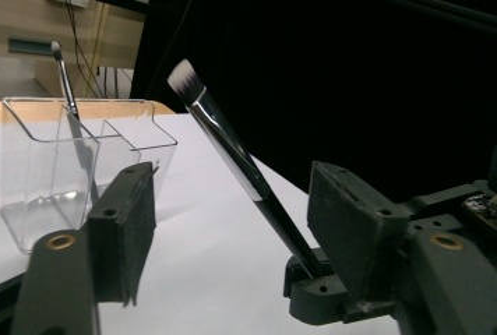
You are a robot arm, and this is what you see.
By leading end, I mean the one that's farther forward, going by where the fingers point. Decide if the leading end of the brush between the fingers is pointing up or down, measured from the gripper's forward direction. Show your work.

Ends: lower (318, 277); upper (175, 65)
Axis, upper to lower (right, down, forward): x=0.44, y=0.67, z=0.60
Fingers: x=-0.14, y=-0.30, z=0.94
Result: down

